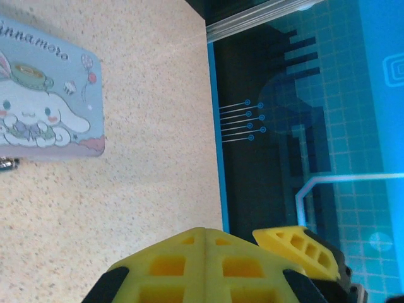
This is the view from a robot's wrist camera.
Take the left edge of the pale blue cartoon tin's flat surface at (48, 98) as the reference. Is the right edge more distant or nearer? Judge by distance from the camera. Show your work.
Normal (right, down, forward): (0.86, -0.11, -0.50)
Result: More distant
